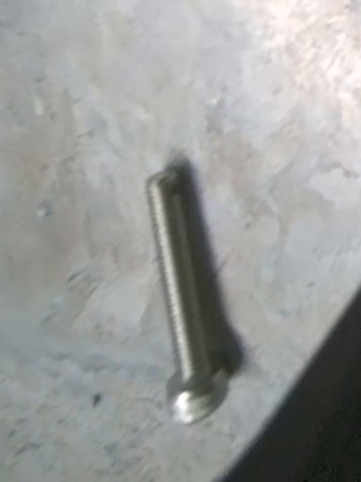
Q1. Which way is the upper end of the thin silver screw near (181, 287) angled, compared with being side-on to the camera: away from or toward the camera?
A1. Toward the camera

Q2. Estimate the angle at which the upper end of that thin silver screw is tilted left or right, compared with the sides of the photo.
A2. 10 deg left

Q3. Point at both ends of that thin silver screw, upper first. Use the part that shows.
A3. (161, 170) and (203, 417)

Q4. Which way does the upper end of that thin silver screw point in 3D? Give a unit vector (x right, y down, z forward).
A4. (-0.25, -0.87, -0.42)

